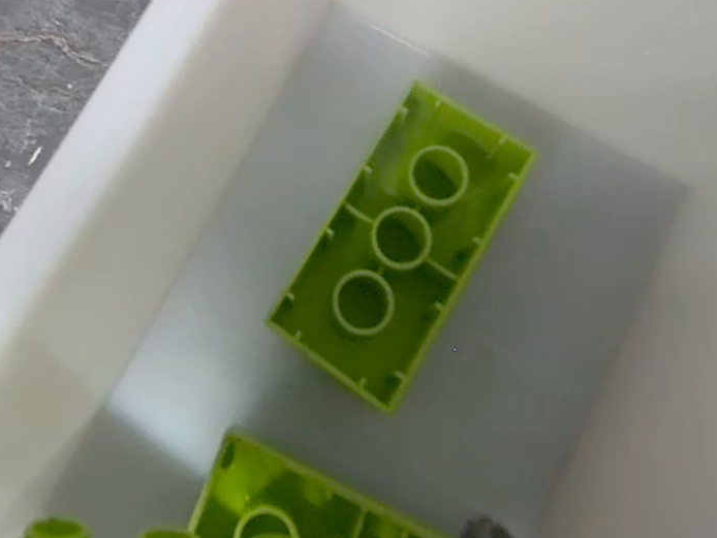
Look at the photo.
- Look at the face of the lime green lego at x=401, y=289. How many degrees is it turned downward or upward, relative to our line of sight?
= upward by 2°
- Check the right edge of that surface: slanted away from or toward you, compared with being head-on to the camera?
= away from me
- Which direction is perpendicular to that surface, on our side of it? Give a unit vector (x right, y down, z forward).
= [0.13, -0.06, -0.99]
